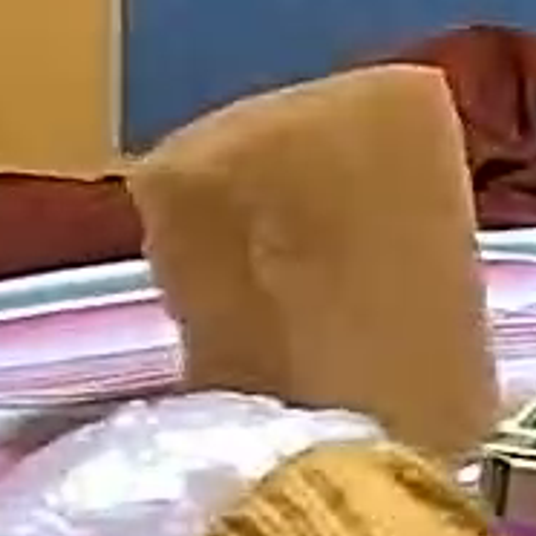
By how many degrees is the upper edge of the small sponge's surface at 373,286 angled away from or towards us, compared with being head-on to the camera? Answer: towards by 2 degrees
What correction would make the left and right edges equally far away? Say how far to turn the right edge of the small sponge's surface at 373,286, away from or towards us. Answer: turn it towards us by 36 degrees
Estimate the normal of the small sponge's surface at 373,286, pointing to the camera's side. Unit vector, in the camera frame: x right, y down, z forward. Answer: (0.55, 0.01, -0.84)
